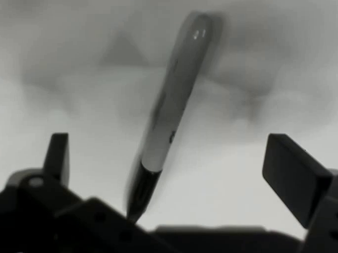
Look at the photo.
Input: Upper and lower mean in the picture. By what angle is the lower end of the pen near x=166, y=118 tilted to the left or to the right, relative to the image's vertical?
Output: 19° left.
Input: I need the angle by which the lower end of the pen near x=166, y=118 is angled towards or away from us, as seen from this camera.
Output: 36° away.
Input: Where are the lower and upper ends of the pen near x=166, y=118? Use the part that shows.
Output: x=131, y=220 and x=202, y=13
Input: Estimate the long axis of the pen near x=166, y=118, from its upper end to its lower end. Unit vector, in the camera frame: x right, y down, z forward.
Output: x=-0.27, y=0.78, z=0.56
